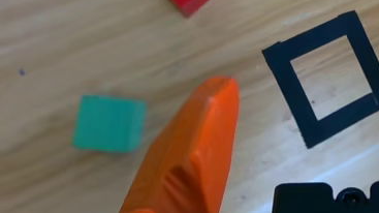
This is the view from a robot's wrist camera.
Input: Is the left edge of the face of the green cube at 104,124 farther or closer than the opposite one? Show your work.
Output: Normal (right, down, forward): (-0.09, -0.02, -1.00)
Result: Farther
